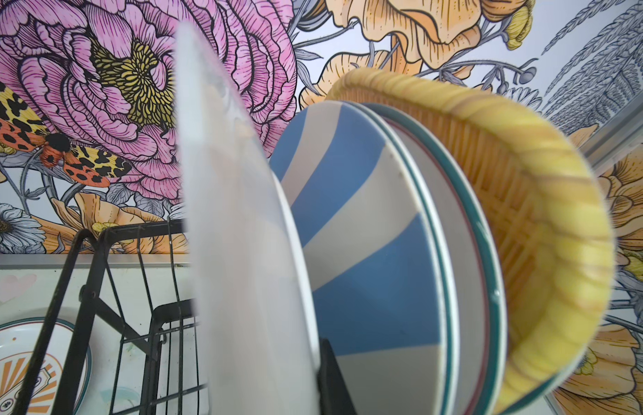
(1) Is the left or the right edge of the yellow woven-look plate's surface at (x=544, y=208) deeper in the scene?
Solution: Left
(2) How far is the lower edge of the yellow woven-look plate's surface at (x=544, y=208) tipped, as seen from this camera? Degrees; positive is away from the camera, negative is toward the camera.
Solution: 6
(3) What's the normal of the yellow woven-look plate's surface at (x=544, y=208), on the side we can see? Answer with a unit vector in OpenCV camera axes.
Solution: (-0.92, 0.09, -0.39)
